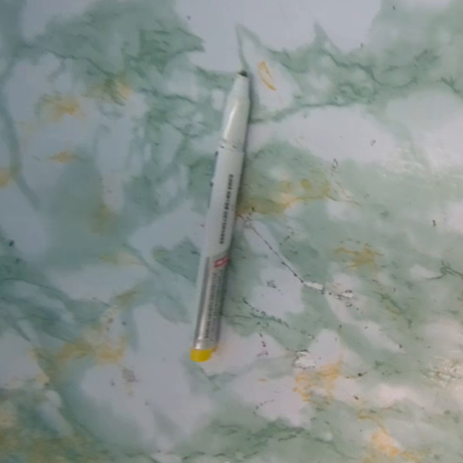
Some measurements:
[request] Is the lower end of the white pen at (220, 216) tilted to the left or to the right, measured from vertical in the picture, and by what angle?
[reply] left by 8 deg
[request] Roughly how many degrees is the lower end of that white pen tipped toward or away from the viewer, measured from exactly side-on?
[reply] away by 17 deg
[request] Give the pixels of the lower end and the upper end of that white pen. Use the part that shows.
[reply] (200, 361) and (241, 70)
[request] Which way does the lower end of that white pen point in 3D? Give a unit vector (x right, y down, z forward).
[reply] [-0.14, 0.95, 0.29]
